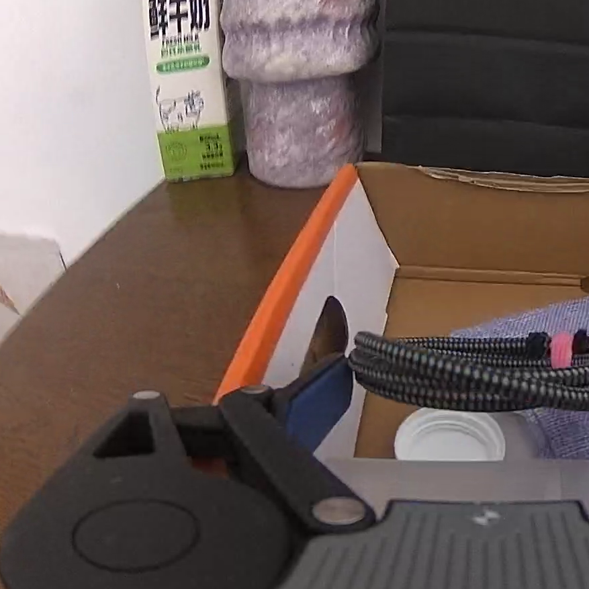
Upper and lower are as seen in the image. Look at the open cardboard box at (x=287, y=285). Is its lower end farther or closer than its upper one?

closer

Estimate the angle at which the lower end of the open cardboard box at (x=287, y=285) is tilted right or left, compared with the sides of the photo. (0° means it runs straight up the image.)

left by 27 deg

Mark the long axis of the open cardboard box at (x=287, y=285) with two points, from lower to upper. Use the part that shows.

(x=230, y=409) and (x=352, y=165)

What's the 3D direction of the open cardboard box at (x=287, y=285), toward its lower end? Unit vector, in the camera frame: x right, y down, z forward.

[-0.29, 0.60, -0.74]

